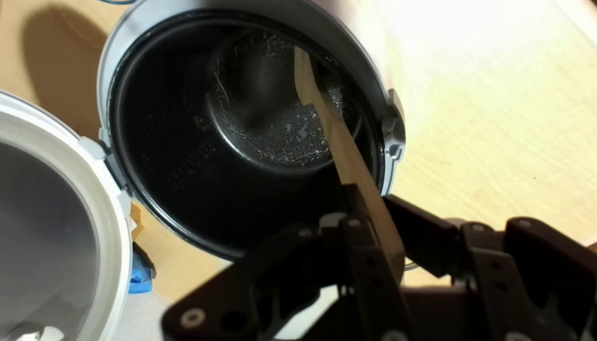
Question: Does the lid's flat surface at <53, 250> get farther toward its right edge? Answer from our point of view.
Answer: Yes.

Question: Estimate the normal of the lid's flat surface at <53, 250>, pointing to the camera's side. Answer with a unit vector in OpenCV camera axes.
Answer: (0.92, -0.10, -0.38)

